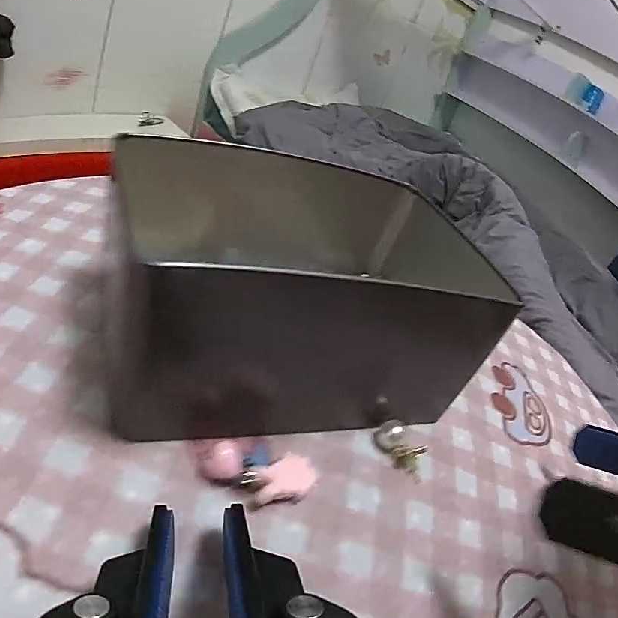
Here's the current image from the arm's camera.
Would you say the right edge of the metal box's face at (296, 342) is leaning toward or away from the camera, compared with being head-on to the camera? Away.
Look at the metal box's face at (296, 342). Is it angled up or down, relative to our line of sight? Down.
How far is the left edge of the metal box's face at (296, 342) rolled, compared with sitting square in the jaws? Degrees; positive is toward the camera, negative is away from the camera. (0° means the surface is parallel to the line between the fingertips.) 11
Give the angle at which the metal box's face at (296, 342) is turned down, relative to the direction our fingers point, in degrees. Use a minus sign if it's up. 36
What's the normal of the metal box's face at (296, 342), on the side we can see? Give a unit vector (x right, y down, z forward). x=0.35, y=0.64, z=-0.69
